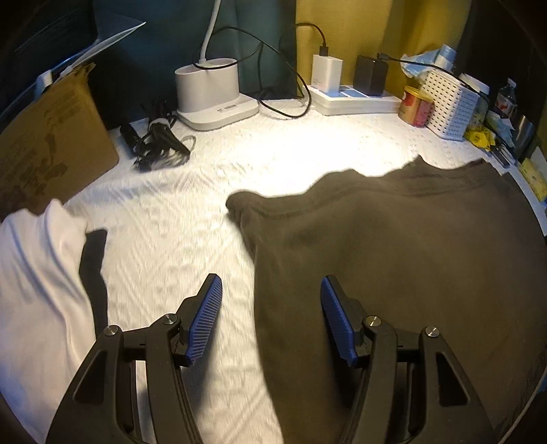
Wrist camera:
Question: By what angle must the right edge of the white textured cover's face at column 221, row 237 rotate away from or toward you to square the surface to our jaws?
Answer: Turn it 1 degree toward me

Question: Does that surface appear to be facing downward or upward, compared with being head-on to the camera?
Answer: Up

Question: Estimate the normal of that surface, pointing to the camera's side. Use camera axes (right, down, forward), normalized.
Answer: [0.04, -0.59, -0.81]

